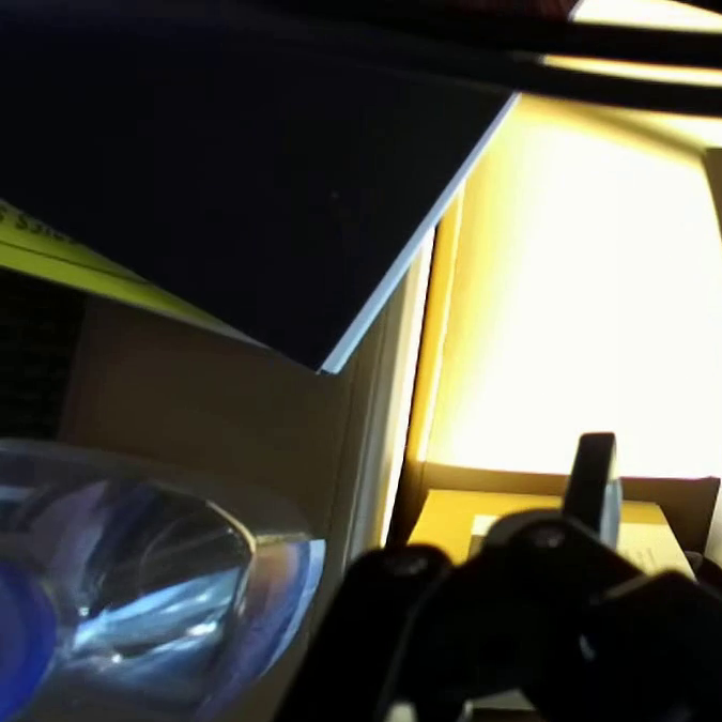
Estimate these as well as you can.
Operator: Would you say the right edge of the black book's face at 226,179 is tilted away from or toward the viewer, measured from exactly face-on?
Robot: toward
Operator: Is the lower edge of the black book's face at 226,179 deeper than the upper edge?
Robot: nope
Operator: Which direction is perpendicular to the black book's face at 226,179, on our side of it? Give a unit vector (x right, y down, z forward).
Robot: (-0.09, -0.18, -0.98)
